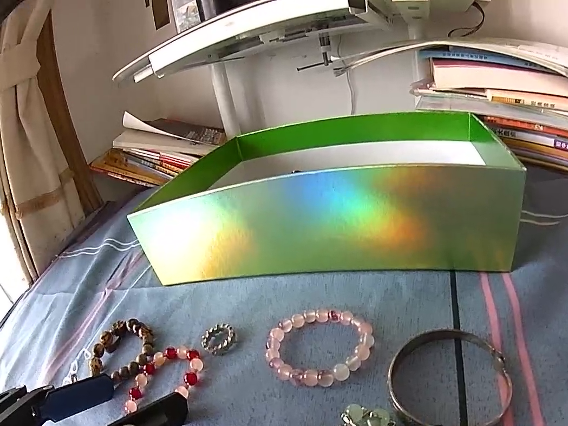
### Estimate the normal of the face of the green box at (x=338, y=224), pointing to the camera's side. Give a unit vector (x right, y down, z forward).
(-0.30, 0.46, -0.84)

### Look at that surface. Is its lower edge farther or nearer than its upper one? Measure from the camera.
farther

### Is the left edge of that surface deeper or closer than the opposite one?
deeper

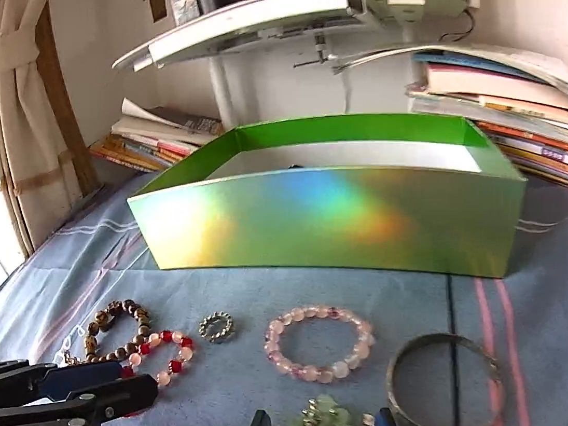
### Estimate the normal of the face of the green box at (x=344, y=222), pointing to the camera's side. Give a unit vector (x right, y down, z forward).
(-0.29, 0.47, -0.83)

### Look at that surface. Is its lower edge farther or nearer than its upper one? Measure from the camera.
farther

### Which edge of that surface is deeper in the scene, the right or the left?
the left edge

